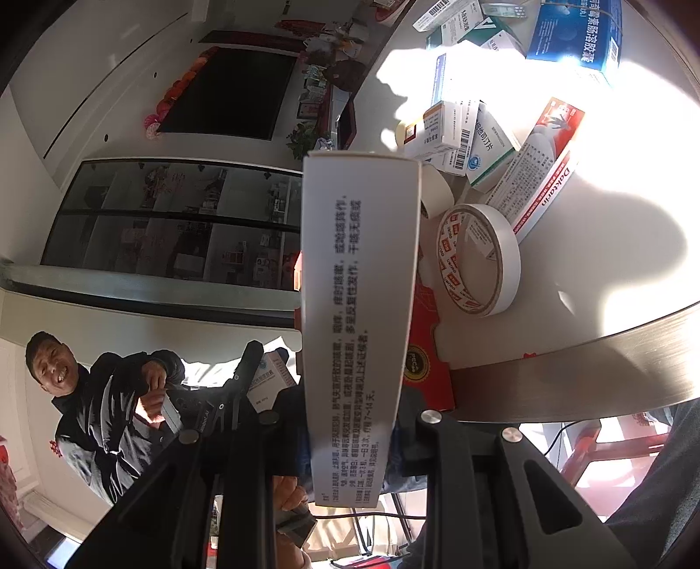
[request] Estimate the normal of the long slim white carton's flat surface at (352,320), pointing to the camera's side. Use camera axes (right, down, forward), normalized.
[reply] [-0.02, 0.27, -0.96]
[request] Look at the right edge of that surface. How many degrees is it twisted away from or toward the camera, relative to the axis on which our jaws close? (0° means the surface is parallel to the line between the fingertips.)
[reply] 2 deg toward the camera
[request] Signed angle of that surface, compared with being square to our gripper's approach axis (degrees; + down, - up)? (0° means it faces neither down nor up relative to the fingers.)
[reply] 3
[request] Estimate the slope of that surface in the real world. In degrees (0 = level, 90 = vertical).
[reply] 70 deg
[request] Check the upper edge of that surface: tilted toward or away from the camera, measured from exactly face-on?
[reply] toward the camera
